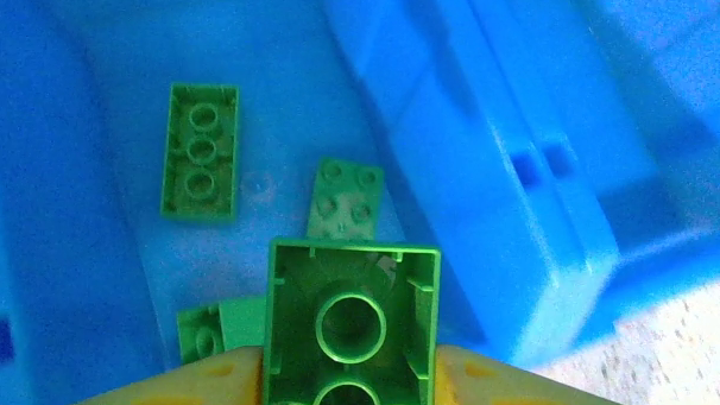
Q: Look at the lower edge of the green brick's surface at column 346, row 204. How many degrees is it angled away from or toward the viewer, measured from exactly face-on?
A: toward by 10°
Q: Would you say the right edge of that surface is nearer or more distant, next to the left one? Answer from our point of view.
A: more distant
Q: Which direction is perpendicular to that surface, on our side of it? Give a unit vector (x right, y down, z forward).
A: x=0.19, y=-0.18, z=-0.96
